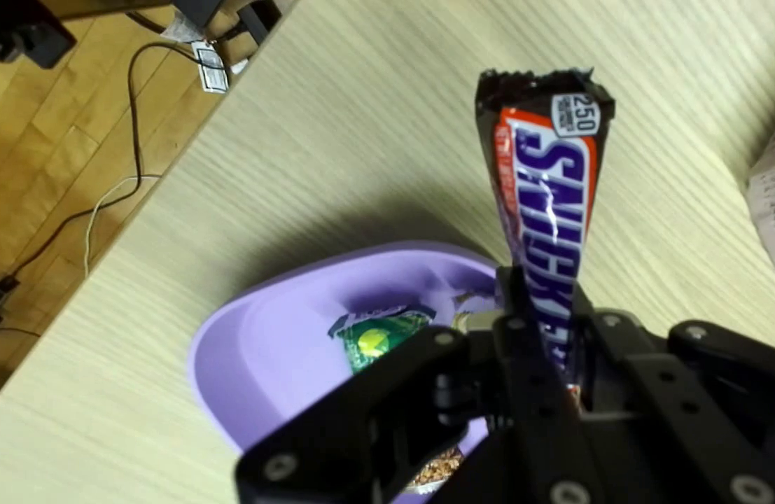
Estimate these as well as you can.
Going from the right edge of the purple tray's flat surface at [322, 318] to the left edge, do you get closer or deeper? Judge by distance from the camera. Deeper.
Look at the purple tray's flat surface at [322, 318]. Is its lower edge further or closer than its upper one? Further.
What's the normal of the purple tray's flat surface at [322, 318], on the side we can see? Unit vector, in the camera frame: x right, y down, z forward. [-0.10, 0.53, -0.84]
